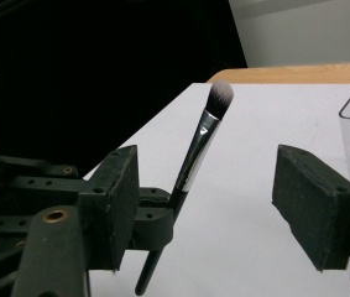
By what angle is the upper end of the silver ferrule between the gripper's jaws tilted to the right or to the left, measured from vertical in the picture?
23 degrees to the right
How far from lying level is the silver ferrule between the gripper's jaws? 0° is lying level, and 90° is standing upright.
46 degrees
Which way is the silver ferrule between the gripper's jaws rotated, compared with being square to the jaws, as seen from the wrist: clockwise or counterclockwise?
clockwise
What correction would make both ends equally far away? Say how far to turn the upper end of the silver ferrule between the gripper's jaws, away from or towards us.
turn it 30 degrees away from us
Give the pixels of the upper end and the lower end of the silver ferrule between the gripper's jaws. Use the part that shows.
213,114 and 180,189
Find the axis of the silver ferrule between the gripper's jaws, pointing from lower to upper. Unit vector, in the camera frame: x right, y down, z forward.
(0.31, -0.80, -0.51)
